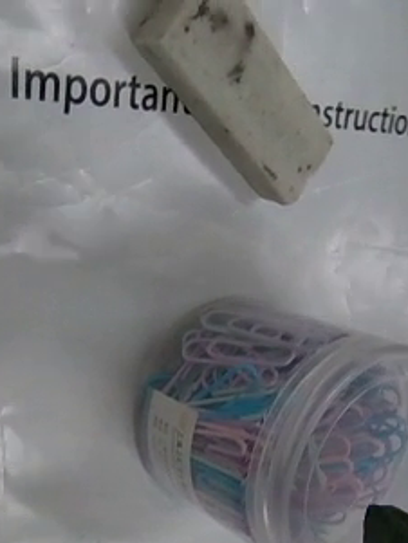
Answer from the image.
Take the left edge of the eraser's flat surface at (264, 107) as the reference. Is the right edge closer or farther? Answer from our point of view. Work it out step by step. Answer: Normal (right, down, forward): x=0.59, y=0.30, z=-0.75
Result: farther
